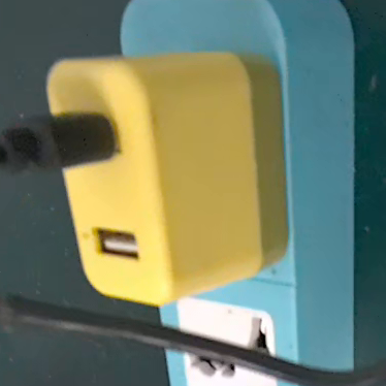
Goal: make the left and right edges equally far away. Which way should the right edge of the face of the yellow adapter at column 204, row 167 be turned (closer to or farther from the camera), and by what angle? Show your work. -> Normal (right, down, forward): x=0.69, y=0.00, z=-0.72
Result: turn it closer to the camera by 45 degrees
